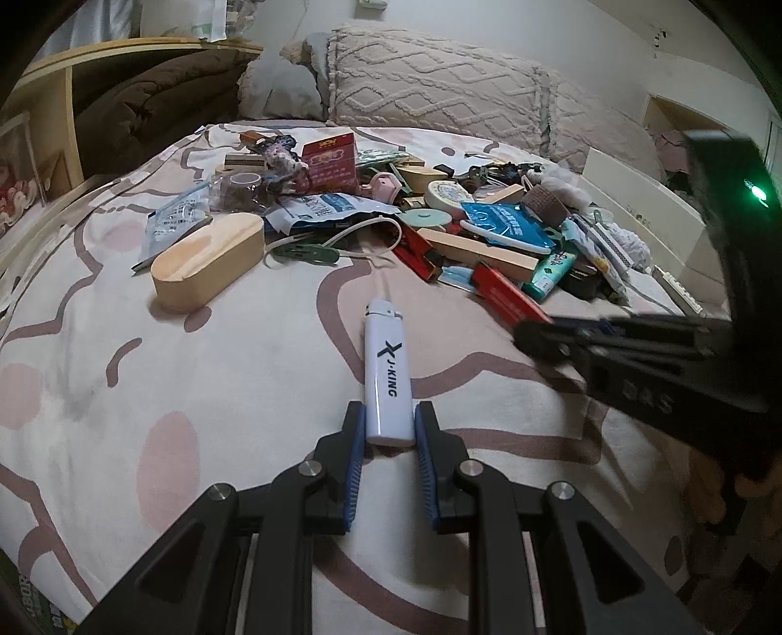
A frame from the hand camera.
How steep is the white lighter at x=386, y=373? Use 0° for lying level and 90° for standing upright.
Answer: 1 degree.
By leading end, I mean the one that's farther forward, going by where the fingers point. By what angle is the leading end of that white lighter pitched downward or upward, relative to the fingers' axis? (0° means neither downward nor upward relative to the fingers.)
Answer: 33 degrees upward.
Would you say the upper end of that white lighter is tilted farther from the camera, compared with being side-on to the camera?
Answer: Yes.
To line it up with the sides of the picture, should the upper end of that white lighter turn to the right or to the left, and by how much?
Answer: Turn it 3 degrees to the right.
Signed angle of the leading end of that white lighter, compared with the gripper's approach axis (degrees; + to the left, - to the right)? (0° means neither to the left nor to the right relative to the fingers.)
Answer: 2
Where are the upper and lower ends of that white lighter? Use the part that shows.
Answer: x=382, y=298 and x=389, y=447
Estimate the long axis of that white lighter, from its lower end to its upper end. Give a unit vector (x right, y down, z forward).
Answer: x=-0.05, y=-0.70, z=0.71
